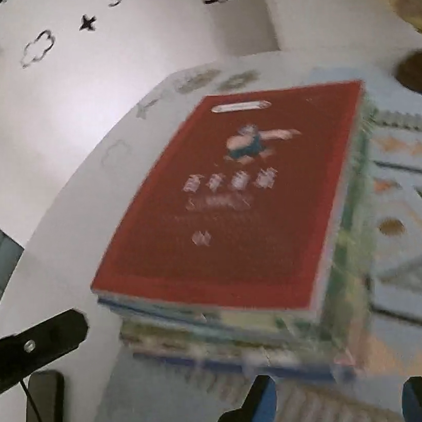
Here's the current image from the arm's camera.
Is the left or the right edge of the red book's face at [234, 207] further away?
left
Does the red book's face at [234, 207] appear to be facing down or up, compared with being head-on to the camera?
up
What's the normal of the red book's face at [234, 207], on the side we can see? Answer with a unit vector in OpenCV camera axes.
[-0.44, -0.63, -0.64]
